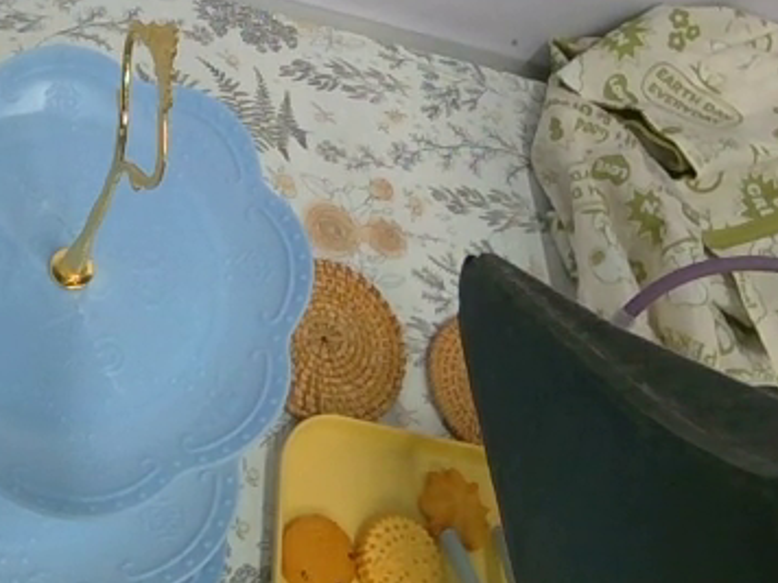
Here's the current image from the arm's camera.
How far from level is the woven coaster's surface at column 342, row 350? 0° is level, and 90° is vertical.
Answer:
1°
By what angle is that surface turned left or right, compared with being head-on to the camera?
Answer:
right by 29°
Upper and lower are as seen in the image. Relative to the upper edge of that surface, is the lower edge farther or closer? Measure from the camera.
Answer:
closer
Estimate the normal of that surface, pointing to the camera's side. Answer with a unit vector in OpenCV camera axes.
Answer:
[0.50, -0.40, -0.77]
